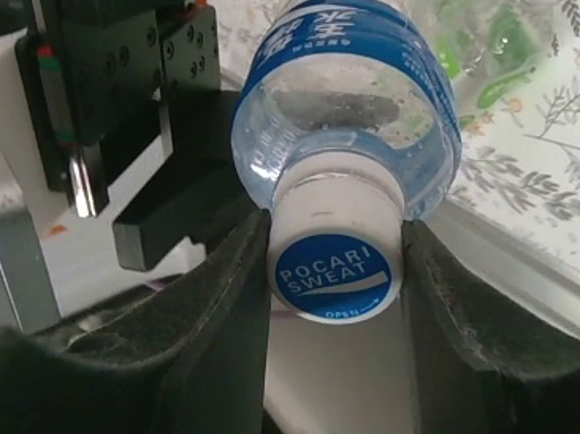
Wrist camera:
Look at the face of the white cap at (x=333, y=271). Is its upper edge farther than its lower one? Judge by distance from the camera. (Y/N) N
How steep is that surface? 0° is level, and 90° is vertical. 53°
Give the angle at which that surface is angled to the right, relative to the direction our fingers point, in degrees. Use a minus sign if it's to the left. -2
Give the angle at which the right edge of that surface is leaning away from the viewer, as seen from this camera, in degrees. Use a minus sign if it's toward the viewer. -4
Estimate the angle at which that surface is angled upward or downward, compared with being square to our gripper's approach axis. 22° up
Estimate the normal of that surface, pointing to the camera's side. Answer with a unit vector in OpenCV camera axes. [-0.11, 0.55, -0.83]
